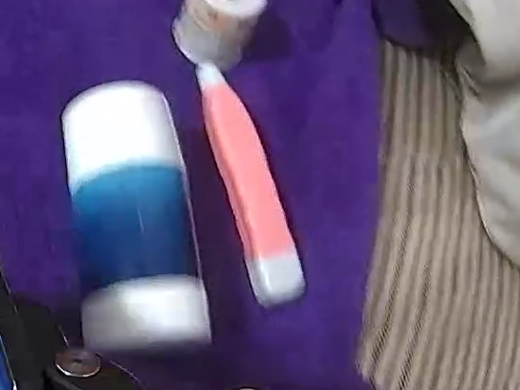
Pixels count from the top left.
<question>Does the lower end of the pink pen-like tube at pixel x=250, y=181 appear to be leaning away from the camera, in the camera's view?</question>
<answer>no</answer>
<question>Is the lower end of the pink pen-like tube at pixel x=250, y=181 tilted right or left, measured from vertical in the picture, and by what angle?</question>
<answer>right by 19°</answer>
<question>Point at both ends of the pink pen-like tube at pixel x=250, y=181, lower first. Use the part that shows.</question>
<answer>x=285, y=302 and x=204, y=63</answer>
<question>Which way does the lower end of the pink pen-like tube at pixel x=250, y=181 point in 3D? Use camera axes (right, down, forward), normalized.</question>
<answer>x=0.33, y=0.88, z=-0.33</answer>
